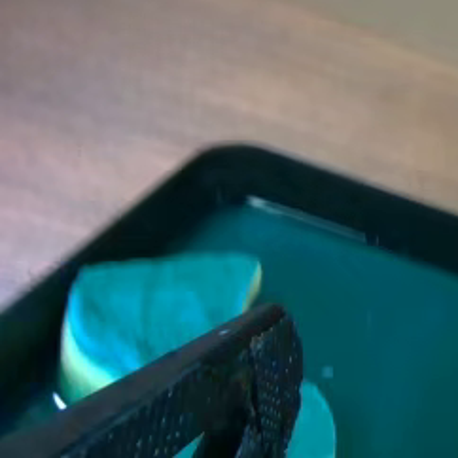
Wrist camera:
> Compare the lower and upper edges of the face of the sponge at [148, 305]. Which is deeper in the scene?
upper
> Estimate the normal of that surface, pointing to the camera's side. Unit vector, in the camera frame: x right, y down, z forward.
x=0.08, y=-0.72, z=-0.69
